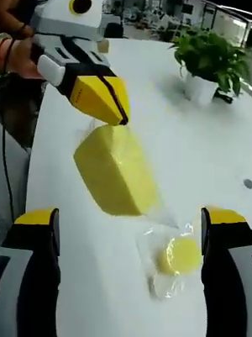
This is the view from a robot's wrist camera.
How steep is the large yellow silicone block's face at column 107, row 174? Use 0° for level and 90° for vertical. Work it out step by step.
Normal (right, down, forward): (-0.64, 0.33, -0.69)
Up: (0.10, -0.60, -0.79)
Result: 73 deg
